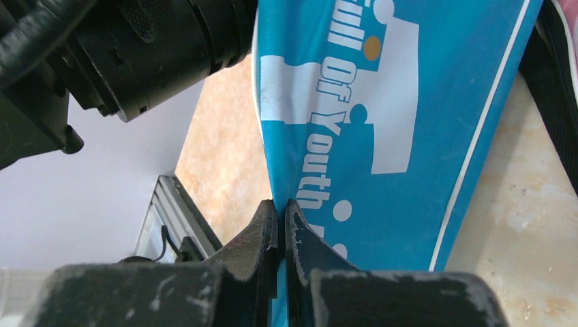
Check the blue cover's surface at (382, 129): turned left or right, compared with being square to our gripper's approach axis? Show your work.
Normal (right, down, forward): x=0.39, y=0.19, z=-0.90
Fingers: x=0.00, y=-0.76, z=0.65
Result: right
